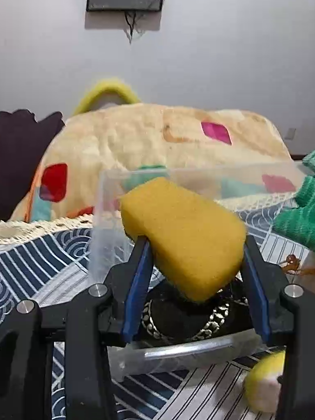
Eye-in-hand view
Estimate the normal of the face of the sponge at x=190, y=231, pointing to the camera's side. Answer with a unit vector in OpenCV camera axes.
x=-0.02, y=-0.60, z=-0.80

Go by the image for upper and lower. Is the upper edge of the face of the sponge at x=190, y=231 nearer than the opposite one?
no

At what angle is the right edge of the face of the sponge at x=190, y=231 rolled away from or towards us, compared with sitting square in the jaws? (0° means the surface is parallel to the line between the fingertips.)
5 degrees away from us

